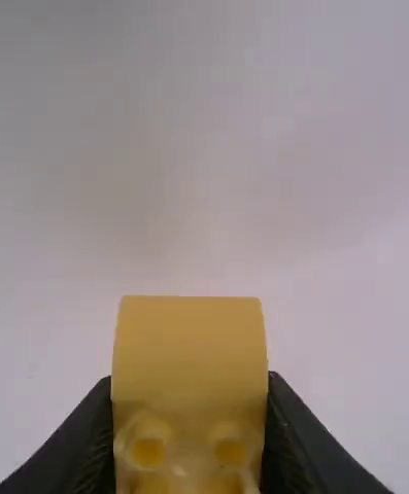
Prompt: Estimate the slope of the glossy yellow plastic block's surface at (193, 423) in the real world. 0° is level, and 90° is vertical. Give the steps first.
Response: Normal (right, down, forward): [0.06, -0.03, -1.00]
Up: [0.28, 0.49, -0.83]
Result: 34°

